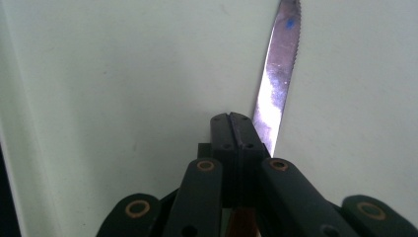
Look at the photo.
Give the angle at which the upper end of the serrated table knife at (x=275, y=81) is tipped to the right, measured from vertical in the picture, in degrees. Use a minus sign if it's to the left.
12

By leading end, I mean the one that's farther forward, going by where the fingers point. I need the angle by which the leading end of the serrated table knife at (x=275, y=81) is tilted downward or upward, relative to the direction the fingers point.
up by 66 degrees

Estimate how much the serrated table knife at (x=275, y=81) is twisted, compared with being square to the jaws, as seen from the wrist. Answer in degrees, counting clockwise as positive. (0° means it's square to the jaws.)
15

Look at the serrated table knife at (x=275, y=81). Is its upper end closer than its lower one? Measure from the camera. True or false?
false

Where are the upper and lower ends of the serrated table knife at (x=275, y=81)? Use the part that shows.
(x=292, y=0) and (x=260, y=151)

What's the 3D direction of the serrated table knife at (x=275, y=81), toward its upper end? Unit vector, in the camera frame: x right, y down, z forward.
[0.24, -0.96, 0.11]

